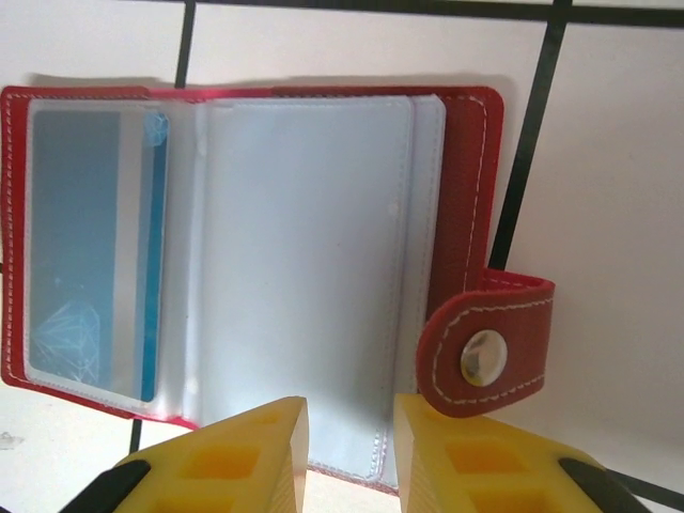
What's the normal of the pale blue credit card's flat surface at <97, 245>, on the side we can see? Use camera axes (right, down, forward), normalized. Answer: [-0.33, 0.06, -0.94]
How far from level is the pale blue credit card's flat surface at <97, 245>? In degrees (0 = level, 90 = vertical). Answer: 1°.
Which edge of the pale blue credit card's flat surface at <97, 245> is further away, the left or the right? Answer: The left edge.
